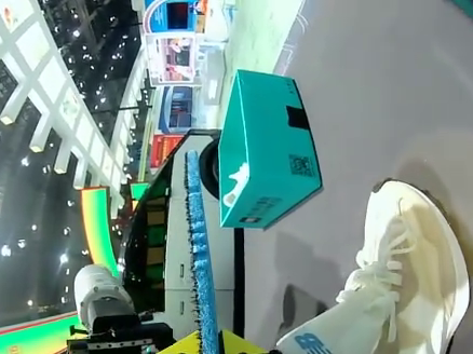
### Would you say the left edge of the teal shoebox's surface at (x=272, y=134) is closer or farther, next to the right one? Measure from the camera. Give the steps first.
Normal (right, down, forward): [0.19, -0.43, -0.88]
Result: closer

